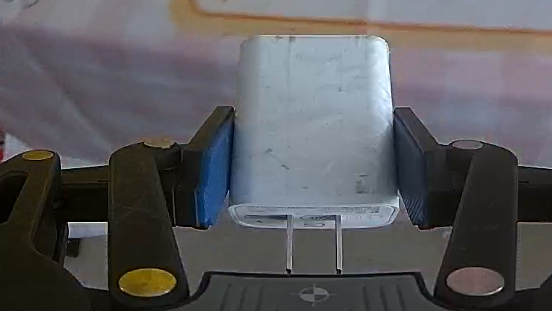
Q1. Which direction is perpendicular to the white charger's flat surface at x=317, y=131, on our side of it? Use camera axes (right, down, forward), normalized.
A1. [-0.05, -0.33, -0.94]

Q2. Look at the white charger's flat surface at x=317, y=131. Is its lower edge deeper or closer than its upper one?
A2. closer

